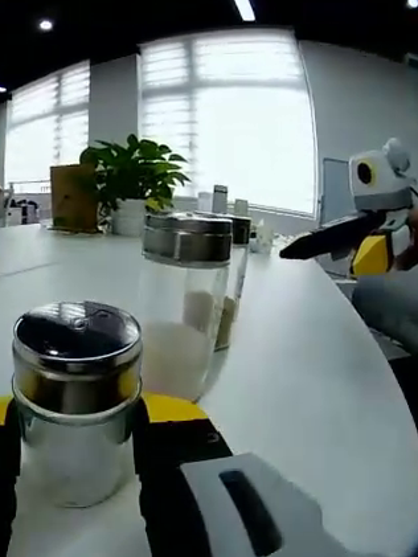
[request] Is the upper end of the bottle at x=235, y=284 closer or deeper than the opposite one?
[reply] closer
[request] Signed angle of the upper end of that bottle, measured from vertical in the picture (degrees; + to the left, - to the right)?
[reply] -10
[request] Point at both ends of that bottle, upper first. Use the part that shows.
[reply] x=243, y=217 and x=220, y=350
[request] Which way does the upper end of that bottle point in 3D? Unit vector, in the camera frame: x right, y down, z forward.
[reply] (0.14, -0.96, -0.25)
